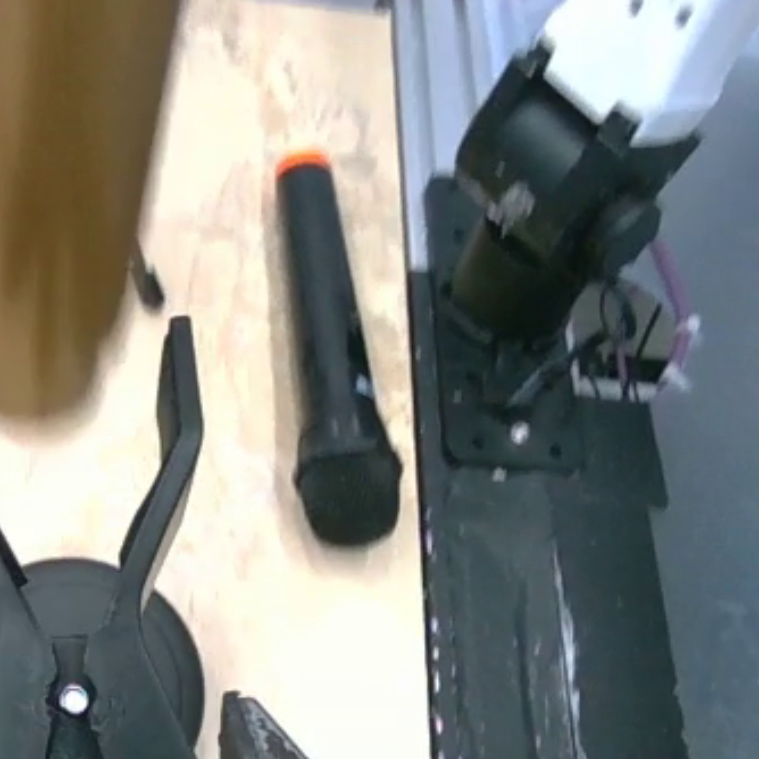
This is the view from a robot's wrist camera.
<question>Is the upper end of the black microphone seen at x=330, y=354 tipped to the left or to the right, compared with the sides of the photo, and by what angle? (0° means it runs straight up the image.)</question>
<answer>to the left by 8 degrees</answer>
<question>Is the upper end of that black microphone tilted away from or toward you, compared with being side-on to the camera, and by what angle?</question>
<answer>away from me by 44 degrees</answer>
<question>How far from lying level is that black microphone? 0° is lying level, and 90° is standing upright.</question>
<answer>4 degrees</answer>
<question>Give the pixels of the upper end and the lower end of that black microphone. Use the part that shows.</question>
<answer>x=303, y=152 and x=356, y=545</answer>
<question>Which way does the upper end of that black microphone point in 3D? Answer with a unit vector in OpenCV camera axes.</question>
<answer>(-0.14, -0.75, 0.65)</answer>
